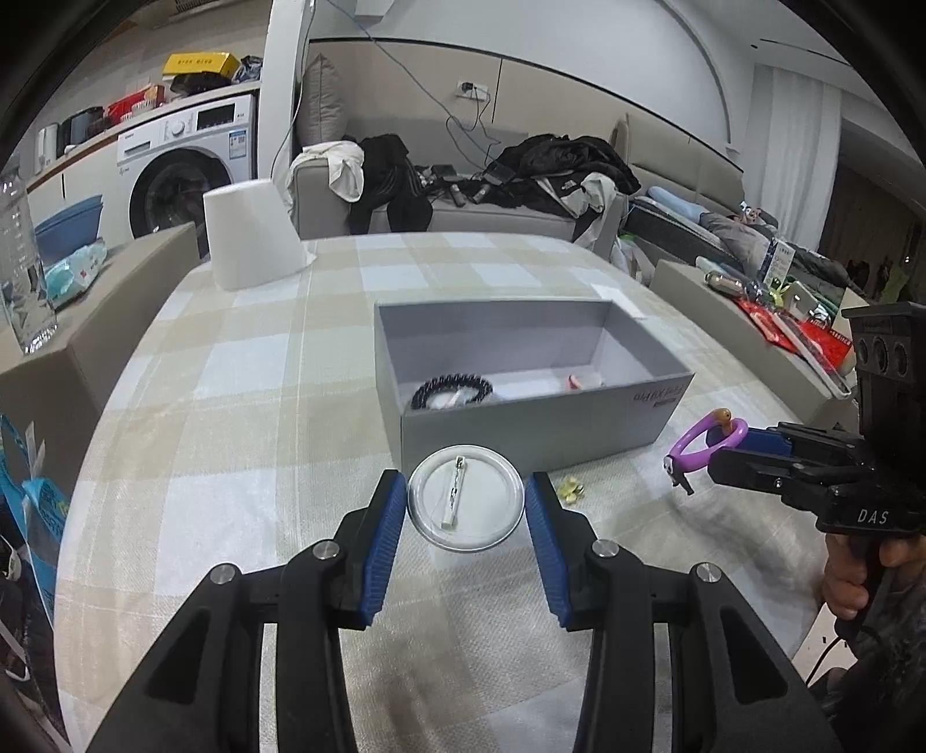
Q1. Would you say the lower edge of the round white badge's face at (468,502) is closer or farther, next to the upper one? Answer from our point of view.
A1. closer

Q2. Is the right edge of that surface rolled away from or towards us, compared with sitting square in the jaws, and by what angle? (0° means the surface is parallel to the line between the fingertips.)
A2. away by 1°

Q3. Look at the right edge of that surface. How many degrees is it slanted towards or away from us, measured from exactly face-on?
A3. away by 3°

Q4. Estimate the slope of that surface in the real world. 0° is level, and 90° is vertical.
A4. 13°

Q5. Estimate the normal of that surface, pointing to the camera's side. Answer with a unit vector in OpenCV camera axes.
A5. [0.04, -0.65, -0.76]

